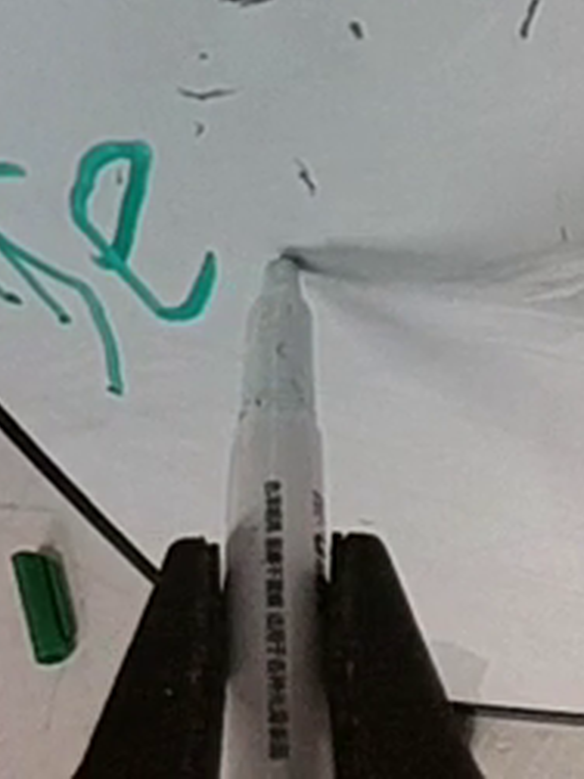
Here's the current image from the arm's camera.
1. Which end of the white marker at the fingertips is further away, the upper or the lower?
upper
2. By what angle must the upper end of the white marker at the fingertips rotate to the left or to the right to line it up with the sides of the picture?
0 degrees
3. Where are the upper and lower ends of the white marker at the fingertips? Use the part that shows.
[278, 259] and [275, 778]
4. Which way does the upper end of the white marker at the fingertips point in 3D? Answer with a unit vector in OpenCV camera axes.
(-0.01, -0.58, 0.82)
